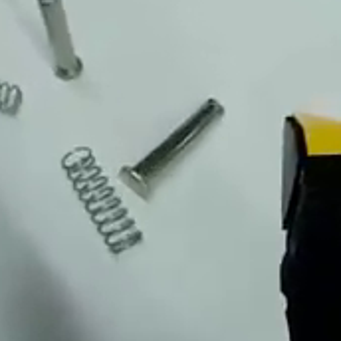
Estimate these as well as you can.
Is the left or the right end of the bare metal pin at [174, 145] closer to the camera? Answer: Left
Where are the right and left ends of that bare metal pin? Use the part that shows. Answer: [218, 102] and [129, 186]
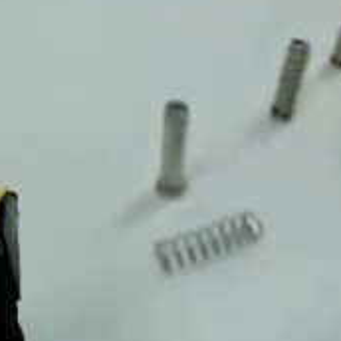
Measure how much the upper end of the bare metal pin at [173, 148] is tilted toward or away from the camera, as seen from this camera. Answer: 49° toward
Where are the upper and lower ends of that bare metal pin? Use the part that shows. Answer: [177, 100] and [170, 197]
